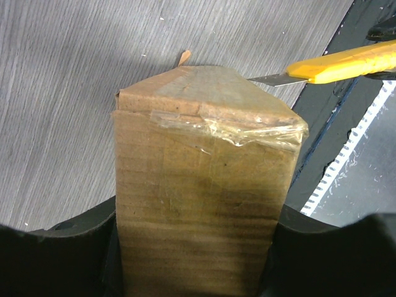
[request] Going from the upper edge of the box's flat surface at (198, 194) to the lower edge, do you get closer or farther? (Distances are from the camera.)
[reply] farther
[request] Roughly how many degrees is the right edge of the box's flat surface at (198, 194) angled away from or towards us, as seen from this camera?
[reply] 0°
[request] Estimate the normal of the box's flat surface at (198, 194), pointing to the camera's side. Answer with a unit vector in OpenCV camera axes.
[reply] (0.00, 0.32, -0.95)
